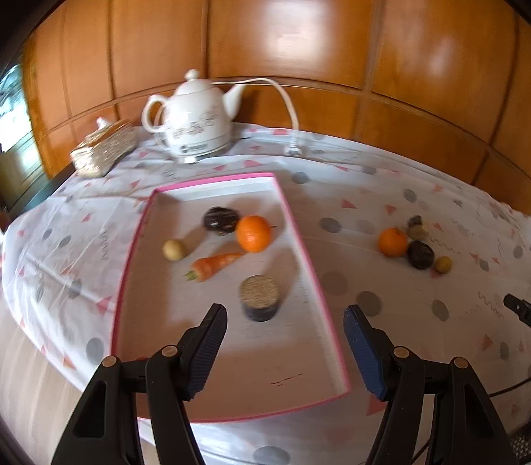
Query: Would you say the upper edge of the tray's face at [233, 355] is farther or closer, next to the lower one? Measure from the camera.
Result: farther
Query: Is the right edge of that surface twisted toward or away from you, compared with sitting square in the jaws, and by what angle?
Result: 3 degrees away from me
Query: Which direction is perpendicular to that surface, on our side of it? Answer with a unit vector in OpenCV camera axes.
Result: (0.00, -0.72, -0.70)
